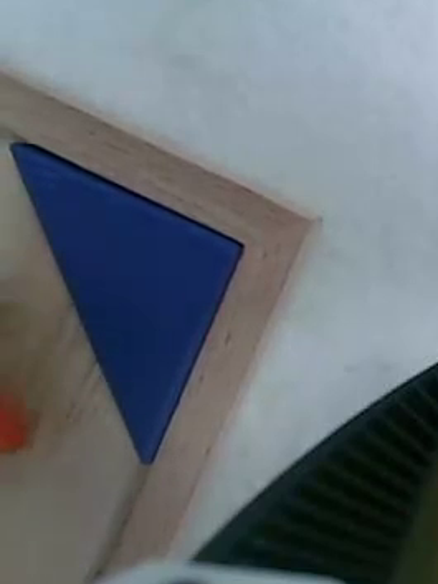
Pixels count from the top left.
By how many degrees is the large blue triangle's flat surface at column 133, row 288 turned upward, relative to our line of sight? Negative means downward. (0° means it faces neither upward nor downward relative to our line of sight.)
-9
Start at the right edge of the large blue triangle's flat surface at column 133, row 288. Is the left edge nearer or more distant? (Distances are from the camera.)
More distant
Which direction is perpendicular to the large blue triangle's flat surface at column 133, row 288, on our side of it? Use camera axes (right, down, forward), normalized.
[-0.43, 0.14, -0.89]
